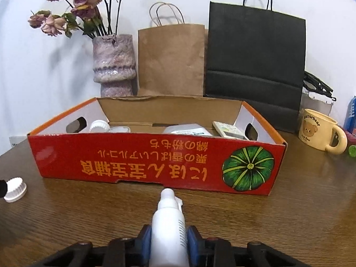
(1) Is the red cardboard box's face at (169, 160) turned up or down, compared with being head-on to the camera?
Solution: down
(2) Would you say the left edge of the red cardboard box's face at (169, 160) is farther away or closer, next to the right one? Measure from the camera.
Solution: farther away
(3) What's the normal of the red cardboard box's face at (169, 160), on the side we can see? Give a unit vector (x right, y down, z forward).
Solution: [-0.09, 0.40, -0.91]
